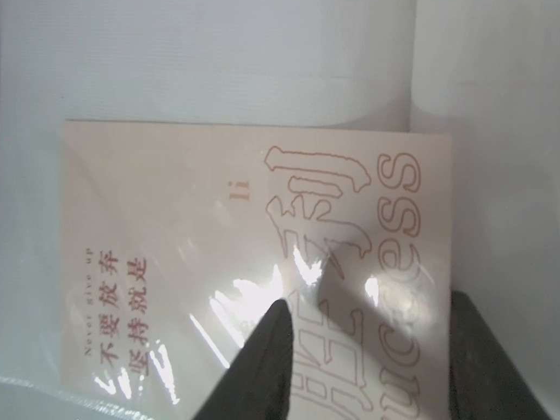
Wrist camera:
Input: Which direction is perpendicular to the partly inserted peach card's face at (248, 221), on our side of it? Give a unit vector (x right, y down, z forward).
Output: (-0.47, 0.24, -0.85)
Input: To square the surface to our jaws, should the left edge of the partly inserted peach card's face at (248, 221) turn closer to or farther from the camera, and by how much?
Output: Turn it closer to the camera by 20 degrees.
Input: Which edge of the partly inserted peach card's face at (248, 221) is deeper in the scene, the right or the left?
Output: Left.
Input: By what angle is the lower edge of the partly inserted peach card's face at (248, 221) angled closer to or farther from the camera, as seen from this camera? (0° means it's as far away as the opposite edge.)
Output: Farther by 17 degrees.
